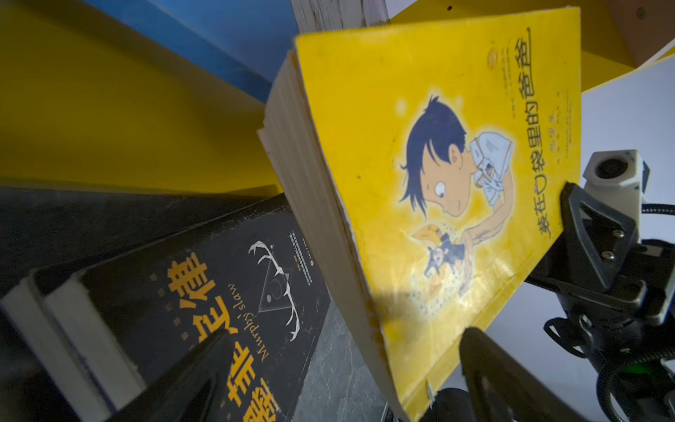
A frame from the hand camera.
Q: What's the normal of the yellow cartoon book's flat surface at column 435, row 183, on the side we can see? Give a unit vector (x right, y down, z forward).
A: x=0.51, y=0.05, z=-0.86
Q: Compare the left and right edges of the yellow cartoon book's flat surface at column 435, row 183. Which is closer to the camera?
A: left
